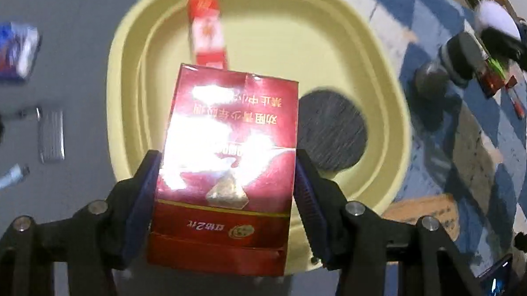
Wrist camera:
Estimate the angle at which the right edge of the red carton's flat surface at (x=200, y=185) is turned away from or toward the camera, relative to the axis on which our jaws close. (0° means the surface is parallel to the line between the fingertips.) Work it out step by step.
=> Normal (right, down, forward): (0.21, -0.18, -0.96)
Line between the fingertips: (0.99, -0.01, 0.16)
Result: away from the camera by 3°
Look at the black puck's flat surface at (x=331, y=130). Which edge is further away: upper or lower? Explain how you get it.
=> Normal (right, down, forward): (0.25, -0.19, -0.95)
Result: the upper edge
